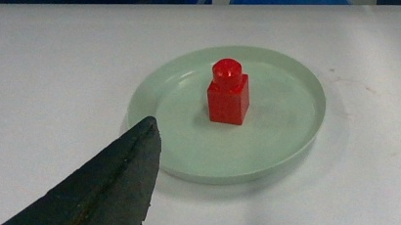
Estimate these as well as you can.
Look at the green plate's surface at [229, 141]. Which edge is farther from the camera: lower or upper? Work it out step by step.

Normal (right, down, forward): [-0.10, -0.73, -0.68]
Result: Upper

